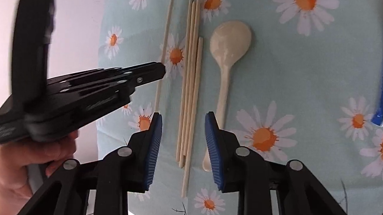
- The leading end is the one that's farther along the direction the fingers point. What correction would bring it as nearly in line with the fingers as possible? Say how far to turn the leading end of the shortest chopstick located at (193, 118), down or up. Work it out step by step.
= Ends: upper (201, 37); lower (183, 197)
Axis, lower to upper (right, down, forward): x=0.10, y=-0.98, z=-0.16
Fingers: x=-0.05, y=-0.43, z=0.90
Result: Turn it down by 74 degrees.
